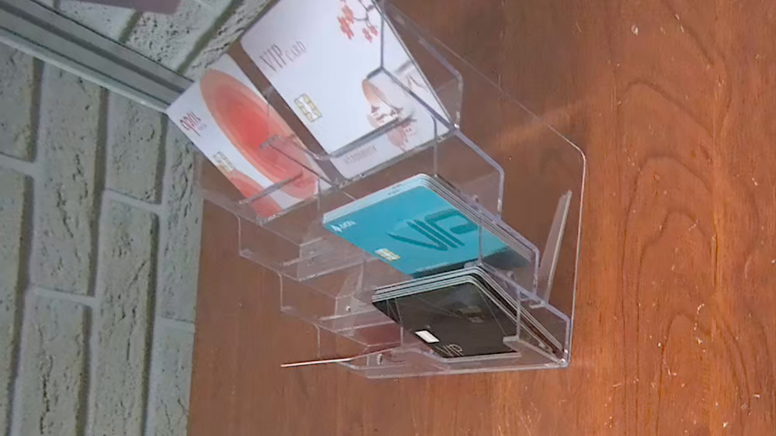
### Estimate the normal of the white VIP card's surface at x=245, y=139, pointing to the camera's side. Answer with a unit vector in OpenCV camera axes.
(-0.68, 0.54, -0.50)

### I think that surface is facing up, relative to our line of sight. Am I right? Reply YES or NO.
NO

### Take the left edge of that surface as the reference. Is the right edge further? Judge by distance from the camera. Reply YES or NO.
NO

